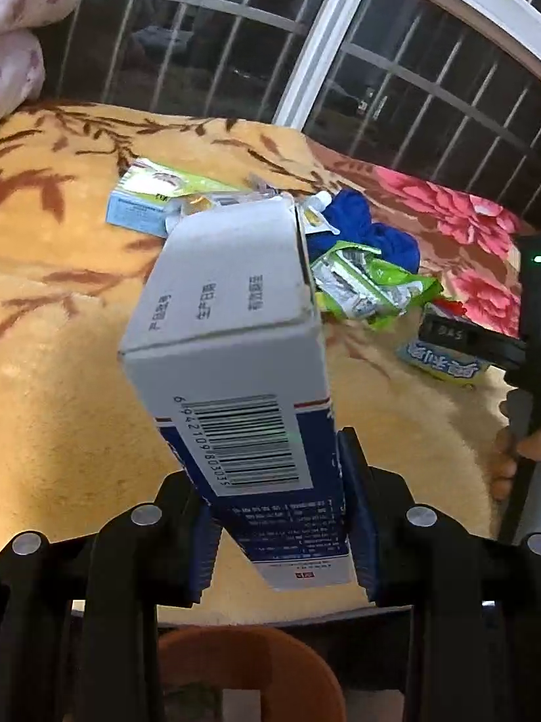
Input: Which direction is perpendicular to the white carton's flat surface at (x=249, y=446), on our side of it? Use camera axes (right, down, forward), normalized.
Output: (0.01, 0.66, -0.75)
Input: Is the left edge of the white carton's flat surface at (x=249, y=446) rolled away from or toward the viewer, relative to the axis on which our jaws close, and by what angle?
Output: Toward by 2°
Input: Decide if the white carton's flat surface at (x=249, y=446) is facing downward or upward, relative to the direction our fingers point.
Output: Down
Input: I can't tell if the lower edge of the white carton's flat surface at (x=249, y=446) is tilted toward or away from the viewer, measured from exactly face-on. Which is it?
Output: Away
